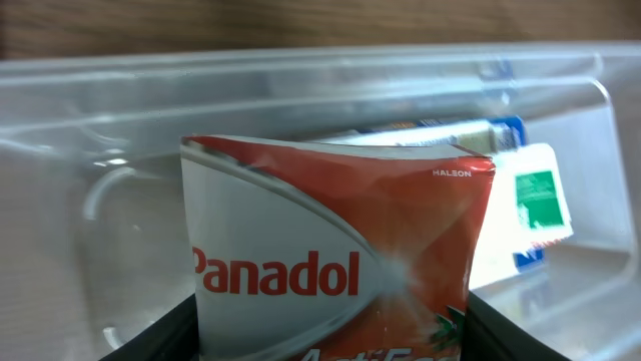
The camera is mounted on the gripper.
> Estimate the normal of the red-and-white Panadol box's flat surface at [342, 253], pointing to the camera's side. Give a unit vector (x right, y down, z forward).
(0.11, 0.03, -0.99)
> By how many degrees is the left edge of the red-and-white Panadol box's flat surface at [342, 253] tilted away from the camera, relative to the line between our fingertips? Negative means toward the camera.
-7
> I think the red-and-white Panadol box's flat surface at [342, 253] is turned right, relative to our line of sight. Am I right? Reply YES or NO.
YES
